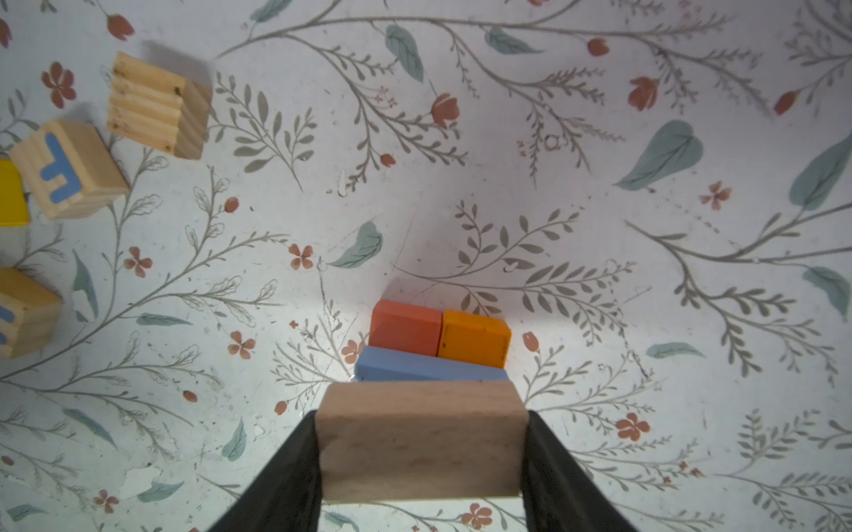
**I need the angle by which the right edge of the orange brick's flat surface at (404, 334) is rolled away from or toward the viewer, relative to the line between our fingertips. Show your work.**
Normal (right, down, forward): x=-0.03, y=0.18, z=-0.98
Line between the fingertips: x=1.00, y=0.00, z=0.02
Result: 3° toward

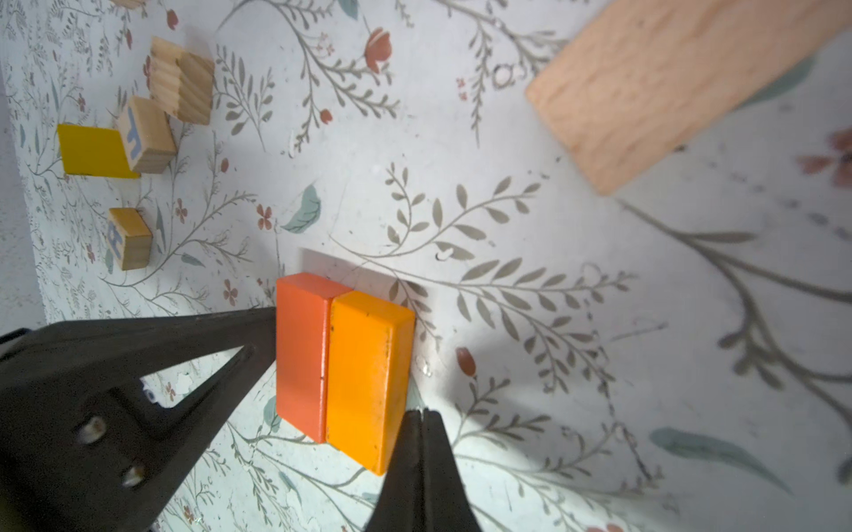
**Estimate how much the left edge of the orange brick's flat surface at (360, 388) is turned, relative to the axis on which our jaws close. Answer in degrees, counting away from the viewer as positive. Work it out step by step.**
Normal (right, down, forward): x=-0.49, y=0.17, z=-0.86
Line between the fingertips: x=1.00, y=0.00, z=0.02
Result: 30

